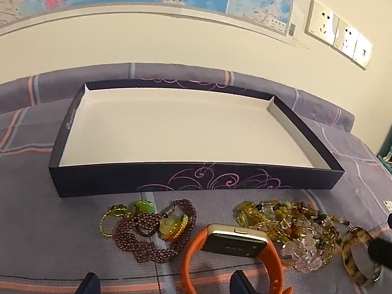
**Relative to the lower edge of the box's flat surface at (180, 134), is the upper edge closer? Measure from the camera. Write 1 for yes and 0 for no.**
0

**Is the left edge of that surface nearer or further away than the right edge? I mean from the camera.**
nearer

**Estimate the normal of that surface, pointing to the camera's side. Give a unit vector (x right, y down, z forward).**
x=0.20, y=-0.80, z=-0.57

